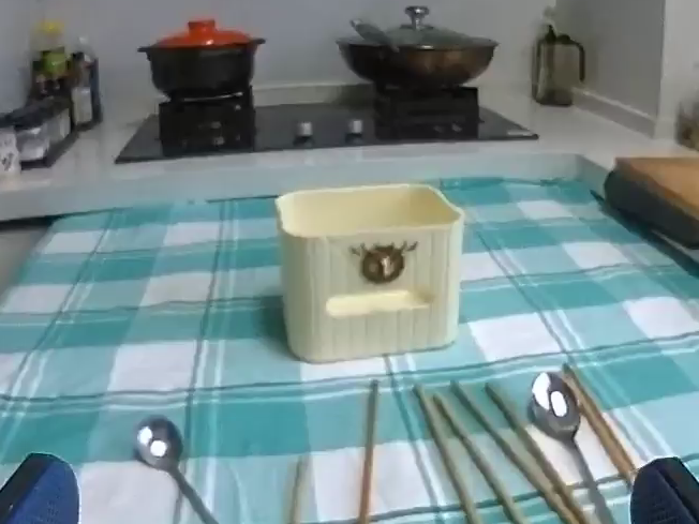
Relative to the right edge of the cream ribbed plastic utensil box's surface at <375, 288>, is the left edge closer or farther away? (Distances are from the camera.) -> Closer
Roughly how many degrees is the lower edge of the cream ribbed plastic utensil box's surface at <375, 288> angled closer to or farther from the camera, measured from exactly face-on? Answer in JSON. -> {"direction": "farther", "degrees": 26}
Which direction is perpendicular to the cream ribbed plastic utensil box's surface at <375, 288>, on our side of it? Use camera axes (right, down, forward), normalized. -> x=0.18, y=0.39, z=-0.90
